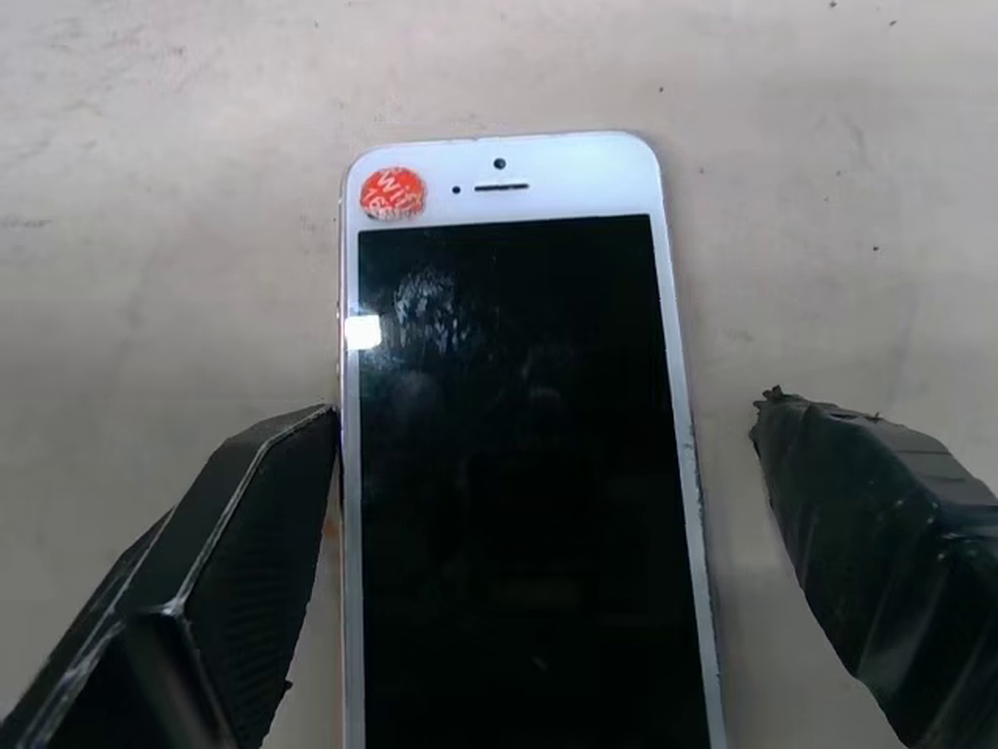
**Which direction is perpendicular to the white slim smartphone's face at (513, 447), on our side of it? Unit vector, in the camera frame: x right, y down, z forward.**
x=0.00, y=-0.22, z=-0.98

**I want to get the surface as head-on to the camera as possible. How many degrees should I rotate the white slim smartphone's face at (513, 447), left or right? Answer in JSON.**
{"turn": "left", "degrees": 1}

